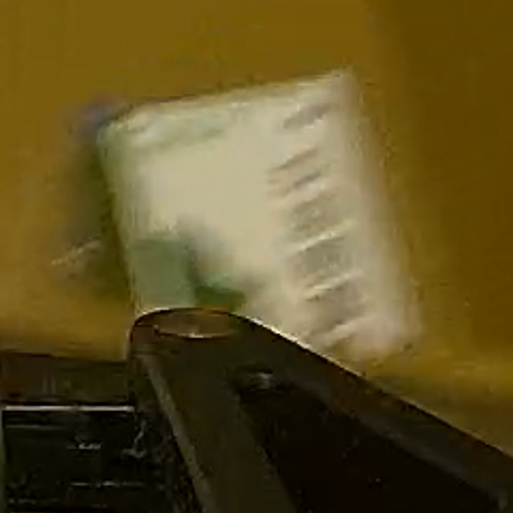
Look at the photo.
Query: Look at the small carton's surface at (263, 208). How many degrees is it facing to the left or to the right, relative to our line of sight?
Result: 25 degrees right.
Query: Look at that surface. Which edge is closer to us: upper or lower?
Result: Lower.
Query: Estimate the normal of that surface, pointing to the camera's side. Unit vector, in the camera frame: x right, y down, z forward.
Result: (0.39, -0.33, -0.86)
